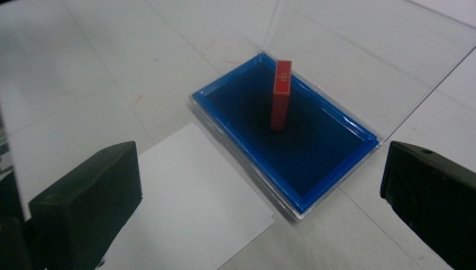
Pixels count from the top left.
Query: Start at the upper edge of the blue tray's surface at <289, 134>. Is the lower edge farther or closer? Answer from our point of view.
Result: Closer.
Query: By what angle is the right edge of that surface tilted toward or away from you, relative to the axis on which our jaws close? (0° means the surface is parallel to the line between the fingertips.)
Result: 4° toward me.
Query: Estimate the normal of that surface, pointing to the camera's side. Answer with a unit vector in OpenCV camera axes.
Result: x=-0.06, y=-0.53, z=-0.85
